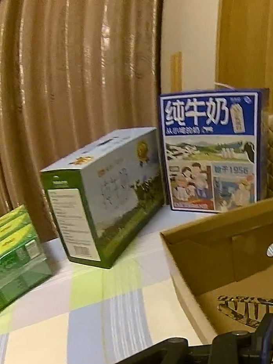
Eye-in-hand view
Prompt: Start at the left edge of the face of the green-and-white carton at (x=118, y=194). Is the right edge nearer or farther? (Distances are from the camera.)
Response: farther

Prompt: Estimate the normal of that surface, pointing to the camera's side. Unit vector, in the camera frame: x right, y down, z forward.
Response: x=0.83, y=0.02, z=-0.56

